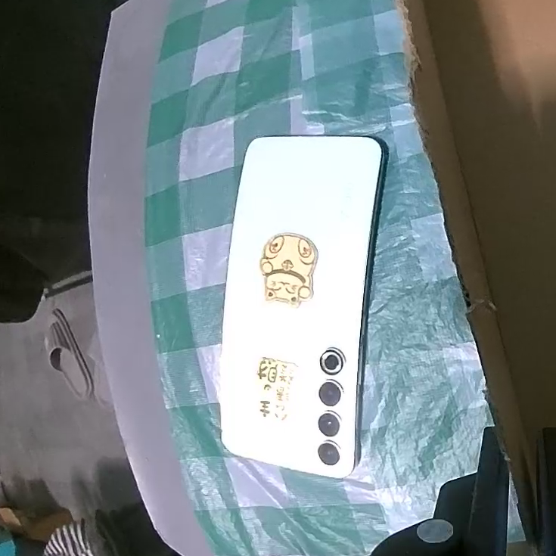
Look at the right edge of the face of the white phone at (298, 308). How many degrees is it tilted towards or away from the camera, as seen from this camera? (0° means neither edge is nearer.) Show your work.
Normal (right, down, forward): [-0.46, -0.03, -0.88]
Result: 25° towards.
